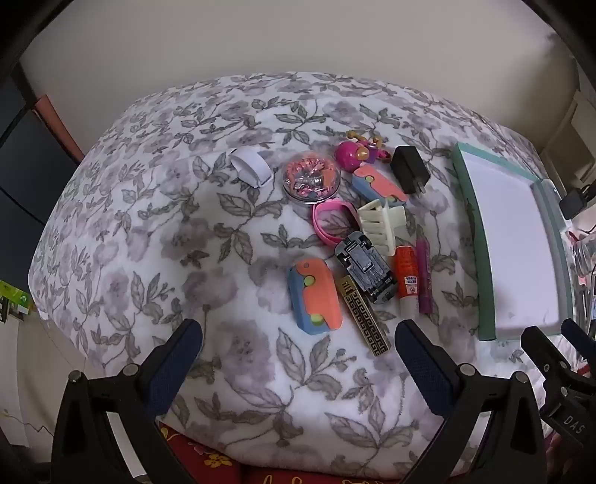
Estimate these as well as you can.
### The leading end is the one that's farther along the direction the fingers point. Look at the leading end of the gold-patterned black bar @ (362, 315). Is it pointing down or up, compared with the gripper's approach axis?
Up.

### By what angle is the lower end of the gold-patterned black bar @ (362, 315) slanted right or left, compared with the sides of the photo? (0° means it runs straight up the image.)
29° right.

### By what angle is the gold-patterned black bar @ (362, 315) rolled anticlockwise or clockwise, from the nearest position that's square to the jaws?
32° anticlockwise.

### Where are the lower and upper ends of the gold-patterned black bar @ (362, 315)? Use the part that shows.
(383, 354) and (341, 277)

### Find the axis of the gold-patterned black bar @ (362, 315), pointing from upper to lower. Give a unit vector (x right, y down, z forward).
x=0.48, y=0.84, z=-0.25

